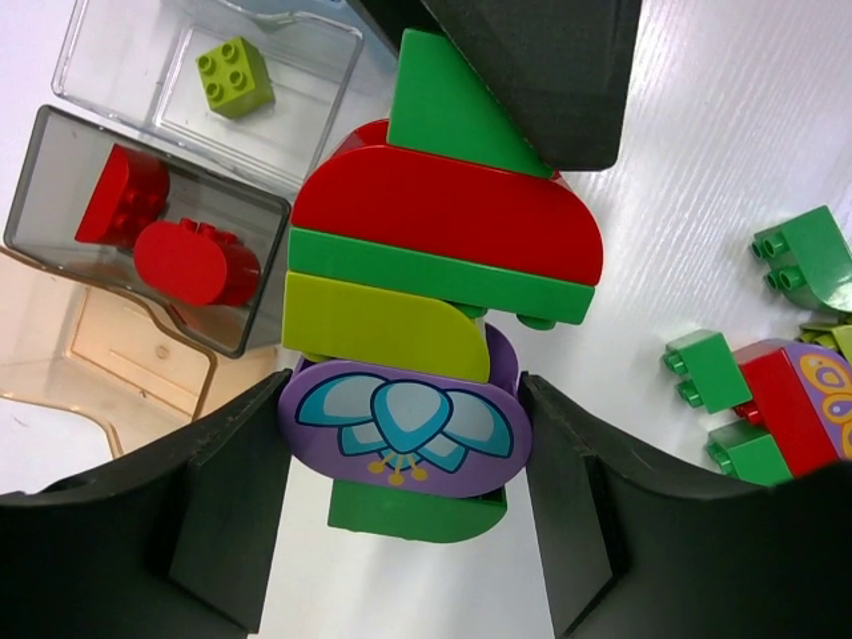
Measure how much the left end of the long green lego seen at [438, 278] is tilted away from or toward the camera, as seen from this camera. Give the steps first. Ends: left [287, 246]; right [589, 311]
Axis, right to left (right, down, forward): x=-0.98, y=-0.21, z=-0.03
Result: 2 deg toward
